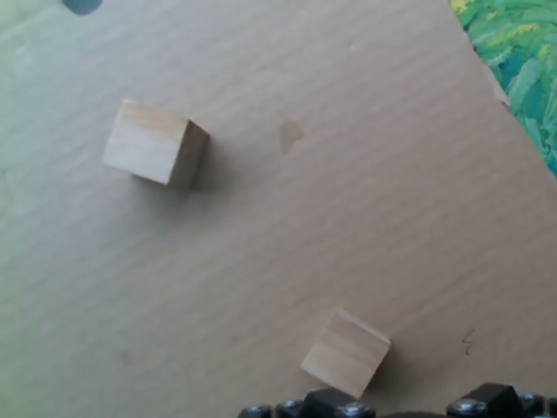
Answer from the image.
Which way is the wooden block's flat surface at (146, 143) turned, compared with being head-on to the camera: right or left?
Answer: left
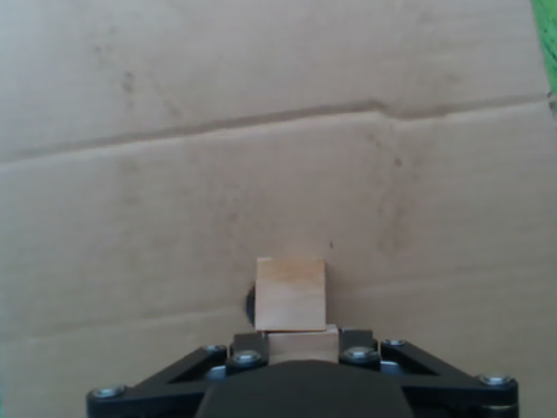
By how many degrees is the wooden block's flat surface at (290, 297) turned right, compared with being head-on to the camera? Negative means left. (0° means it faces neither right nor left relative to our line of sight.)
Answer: -4
